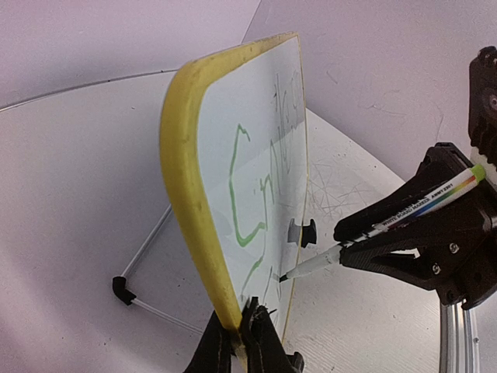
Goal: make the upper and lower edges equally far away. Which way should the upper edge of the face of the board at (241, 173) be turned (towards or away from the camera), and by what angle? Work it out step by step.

Normal (right, down, forward): (0.96, 0.01, -0.28)
Result: turn it 2 degrees towards the camera

